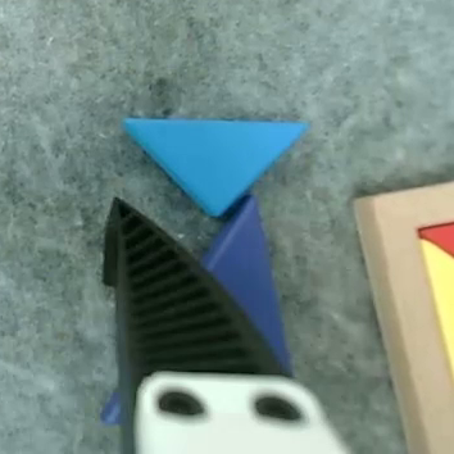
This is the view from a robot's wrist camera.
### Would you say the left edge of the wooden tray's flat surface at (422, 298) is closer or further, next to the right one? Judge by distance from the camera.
closer

